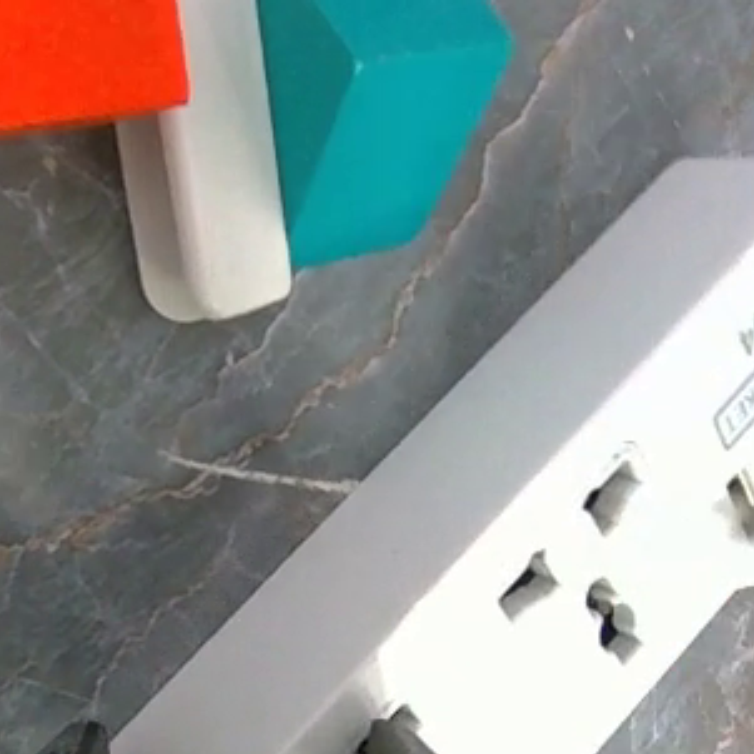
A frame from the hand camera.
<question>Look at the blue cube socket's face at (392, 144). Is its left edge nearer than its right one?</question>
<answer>Yep.</answer>
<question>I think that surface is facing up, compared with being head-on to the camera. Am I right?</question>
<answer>Nope.</answer>
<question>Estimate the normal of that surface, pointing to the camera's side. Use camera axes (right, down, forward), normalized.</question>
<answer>[0.50, 0.74, -0.45]</answer>
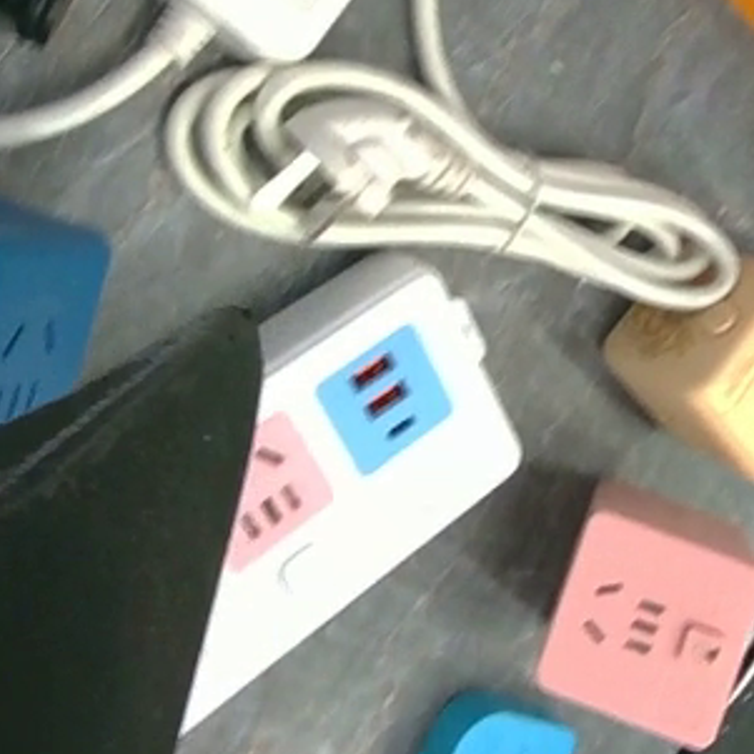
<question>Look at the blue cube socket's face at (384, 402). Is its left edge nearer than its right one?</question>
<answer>Yep.</answer>
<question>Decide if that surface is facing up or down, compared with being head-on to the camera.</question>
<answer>Down.</answer>
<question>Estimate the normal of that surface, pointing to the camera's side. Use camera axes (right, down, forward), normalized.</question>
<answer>[0.44, 0.31, -0.84]</answer>
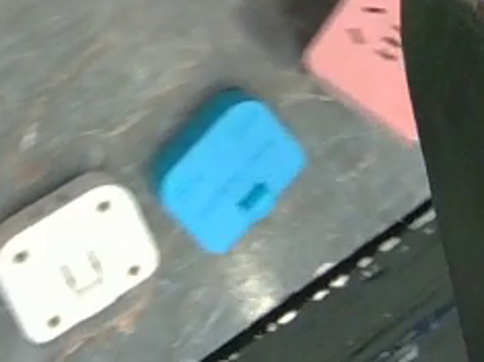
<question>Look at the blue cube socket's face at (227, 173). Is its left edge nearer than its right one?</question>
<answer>Yep.</answer>
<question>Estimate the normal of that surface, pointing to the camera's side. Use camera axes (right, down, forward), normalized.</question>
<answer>[0.45, 0.39, -0.80]</answer>
